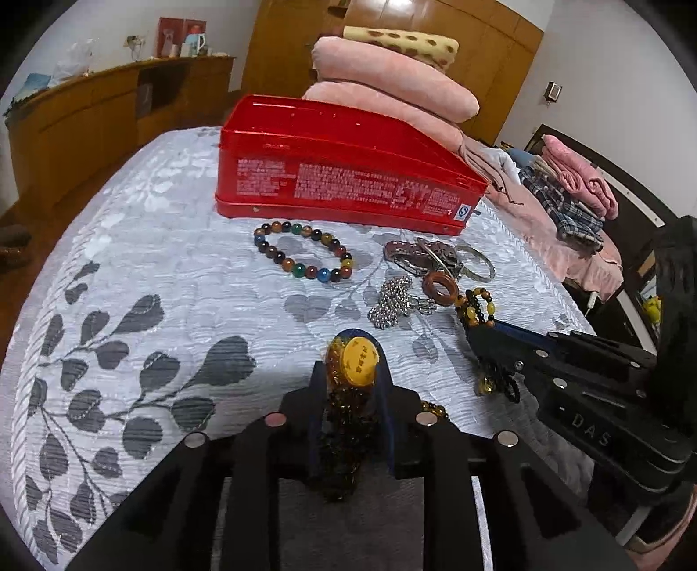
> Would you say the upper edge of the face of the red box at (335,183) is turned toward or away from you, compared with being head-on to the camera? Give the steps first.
Normal (right, down, forward): x=0.25, y=0.72, z=-0.64
Result: toward me
